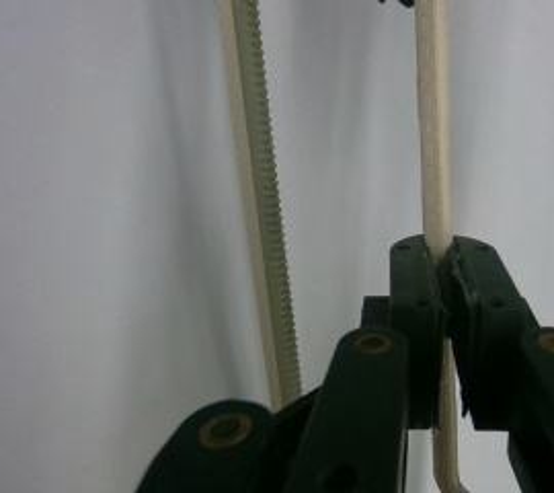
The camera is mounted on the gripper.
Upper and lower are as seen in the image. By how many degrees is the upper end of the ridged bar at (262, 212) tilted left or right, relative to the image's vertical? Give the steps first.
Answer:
Ends: upper (236, 0); lower (287, 406)
Result: 7° left
